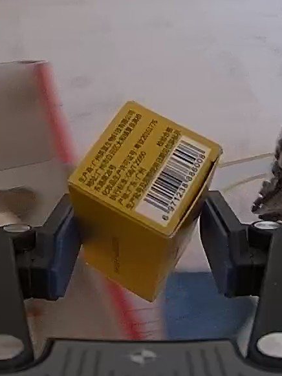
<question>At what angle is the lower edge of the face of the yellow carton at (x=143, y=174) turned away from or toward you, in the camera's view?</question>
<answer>Toward by 27 degrees.</answer>
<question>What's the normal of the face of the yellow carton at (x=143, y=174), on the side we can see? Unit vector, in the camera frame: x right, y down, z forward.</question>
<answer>(0.07, -0.42, -0.91)</answer>
